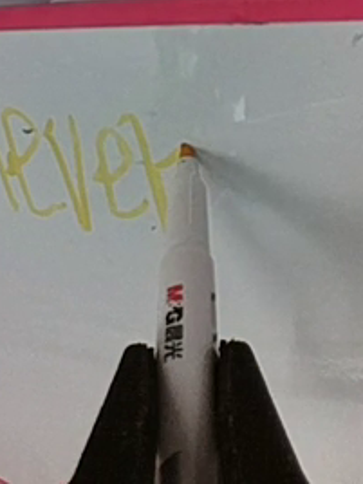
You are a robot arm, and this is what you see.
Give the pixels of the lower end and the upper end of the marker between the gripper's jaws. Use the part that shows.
(187, 483) and (187, 145)
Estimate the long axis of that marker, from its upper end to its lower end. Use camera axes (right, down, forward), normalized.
[-0.01, 0.63, -0.78]
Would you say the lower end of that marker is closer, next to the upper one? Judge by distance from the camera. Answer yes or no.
yes
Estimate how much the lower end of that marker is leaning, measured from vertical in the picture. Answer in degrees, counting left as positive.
0
